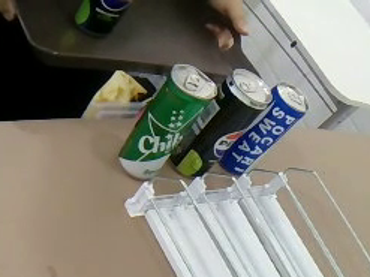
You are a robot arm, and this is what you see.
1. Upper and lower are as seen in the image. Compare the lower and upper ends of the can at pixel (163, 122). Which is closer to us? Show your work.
Ends: upper (199, 70); lower (130, 174)
Axis, lower to upper (right, down, forward): (0.47, -0.68, -0.56)
Result: upper
